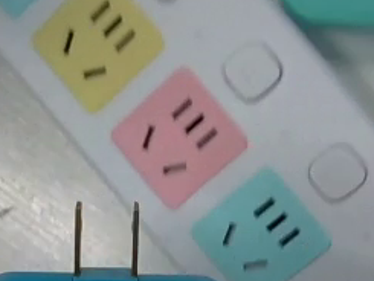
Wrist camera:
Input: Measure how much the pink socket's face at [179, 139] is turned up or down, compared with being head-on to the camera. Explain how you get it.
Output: Normal (right, down, forward): (-0.13, -0.04, -0.99)
Result: Up by 2°
